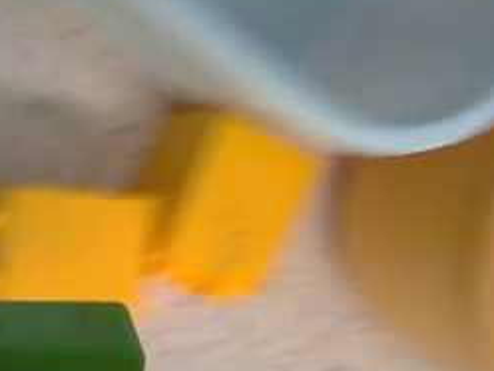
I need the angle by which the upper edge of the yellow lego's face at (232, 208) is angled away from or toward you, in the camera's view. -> 7 degrees toward me
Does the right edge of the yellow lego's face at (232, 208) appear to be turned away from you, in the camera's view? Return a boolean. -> true
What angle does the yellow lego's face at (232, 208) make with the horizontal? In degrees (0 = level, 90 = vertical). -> 1 degree
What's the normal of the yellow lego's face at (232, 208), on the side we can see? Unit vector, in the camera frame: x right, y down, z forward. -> x=0.56, y=0.07, z=-0.82
